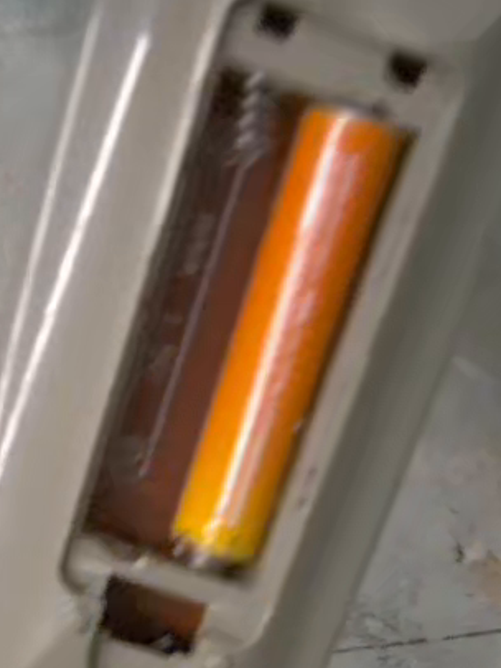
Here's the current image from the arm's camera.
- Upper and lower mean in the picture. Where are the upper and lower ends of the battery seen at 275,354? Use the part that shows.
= 354,110 and 207,566
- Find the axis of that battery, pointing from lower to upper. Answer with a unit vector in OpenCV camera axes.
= x=0.29, y=-0.96, z=-0.02
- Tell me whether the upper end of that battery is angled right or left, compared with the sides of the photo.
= right
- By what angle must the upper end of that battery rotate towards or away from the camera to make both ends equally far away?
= turn it 2° away from the camera
